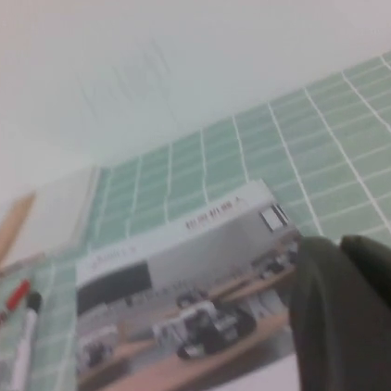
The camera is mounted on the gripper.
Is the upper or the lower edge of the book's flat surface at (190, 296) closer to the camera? lower
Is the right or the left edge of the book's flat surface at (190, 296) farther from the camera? left
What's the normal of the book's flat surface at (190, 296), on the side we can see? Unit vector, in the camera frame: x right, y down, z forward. [-0.39, -0.81, -0.45]
